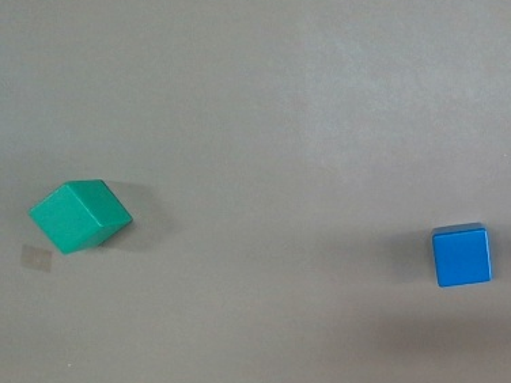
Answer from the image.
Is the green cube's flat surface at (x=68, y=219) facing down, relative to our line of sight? yes
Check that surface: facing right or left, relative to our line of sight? left
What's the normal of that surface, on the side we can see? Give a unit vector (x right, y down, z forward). x=-0.34, y=0.10, z=-0.94
